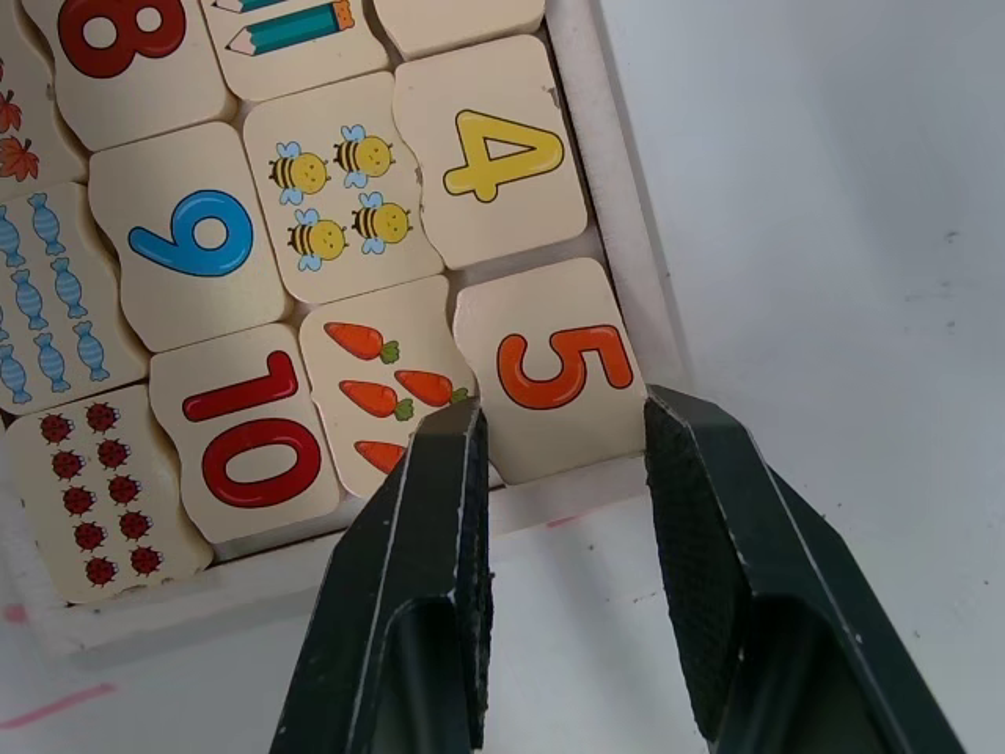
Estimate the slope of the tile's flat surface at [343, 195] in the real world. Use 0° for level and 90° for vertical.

1°.

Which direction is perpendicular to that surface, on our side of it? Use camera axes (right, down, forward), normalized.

[0.05, 0.12, -0.99]

